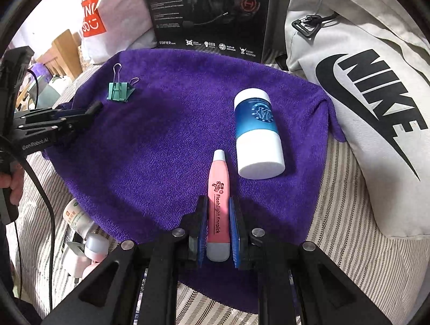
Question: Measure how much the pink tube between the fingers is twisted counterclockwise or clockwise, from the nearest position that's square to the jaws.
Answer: 2 degrees clockwise

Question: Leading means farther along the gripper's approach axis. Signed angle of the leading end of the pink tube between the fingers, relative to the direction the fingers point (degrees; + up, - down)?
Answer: 47

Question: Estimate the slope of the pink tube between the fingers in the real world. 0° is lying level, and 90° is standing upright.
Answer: 3 degrees

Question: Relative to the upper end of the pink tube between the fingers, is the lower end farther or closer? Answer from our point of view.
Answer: closer

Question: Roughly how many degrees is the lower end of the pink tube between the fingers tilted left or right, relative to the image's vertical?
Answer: 1 degree left

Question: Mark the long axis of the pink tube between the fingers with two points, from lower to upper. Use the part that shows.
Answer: (217, 261) and (220, 149)

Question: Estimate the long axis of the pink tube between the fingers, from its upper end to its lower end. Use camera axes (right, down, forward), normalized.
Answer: x=-0.03, y=0.89, z=-0.45

